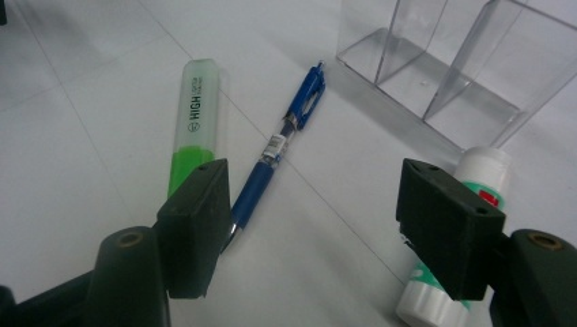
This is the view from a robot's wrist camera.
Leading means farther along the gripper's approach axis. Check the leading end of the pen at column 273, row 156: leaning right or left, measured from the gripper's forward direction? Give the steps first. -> Ends: upper column 326, row 64; lower column 219, row 248
Axis, lower to upper (right, down, forward): (0.42, -0.78, 0.46)
Fingers: (-0.01, -0.31, 0.95)
Result: right
